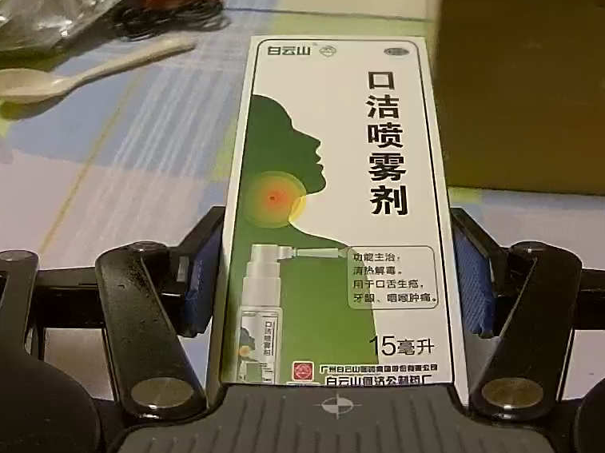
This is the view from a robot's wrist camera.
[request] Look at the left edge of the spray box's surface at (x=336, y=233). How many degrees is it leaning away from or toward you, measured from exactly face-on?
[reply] 0°
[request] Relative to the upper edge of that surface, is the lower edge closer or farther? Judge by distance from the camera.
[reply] closer
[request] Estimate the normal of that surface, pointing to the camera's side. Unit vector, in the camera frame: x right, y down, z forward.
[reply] x=-0.04, y=-0.50, z=-0.86
